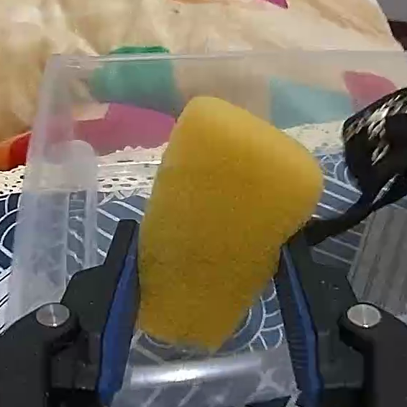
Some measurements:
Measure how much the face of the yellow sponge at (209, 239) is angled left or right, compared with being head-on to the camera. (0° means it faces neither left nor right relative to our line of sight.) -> 4 deg left
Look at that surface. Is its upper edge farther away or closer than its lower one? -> closer
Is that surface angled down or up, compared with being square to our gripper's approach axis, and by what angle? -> 1 deg down
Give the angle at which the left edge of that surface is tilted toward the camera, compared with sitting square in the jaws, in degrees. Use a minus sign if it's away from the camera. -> -4
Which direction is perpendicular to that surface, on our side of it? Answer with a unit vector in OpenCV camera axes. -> x=-0.07, y=0.46, z=-0.89
